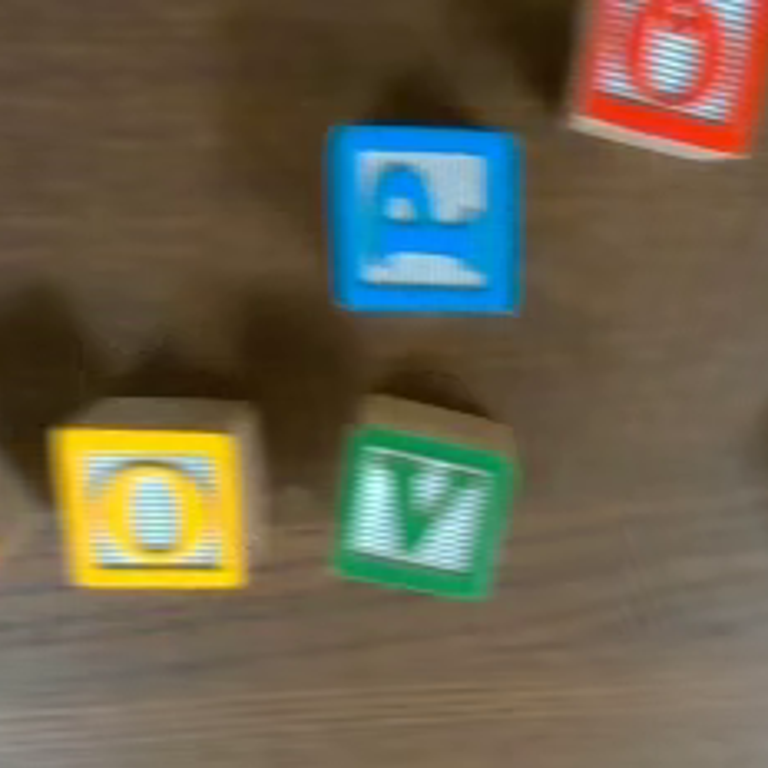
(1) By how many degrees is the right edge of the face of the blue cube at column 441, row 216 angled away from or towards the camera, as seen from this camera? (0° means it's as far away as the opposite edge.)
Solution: Towards by 2°
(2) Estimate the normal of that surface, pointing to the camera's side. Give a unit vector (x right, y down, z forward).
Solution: x=-0.08, y=0.17, z=-0.98
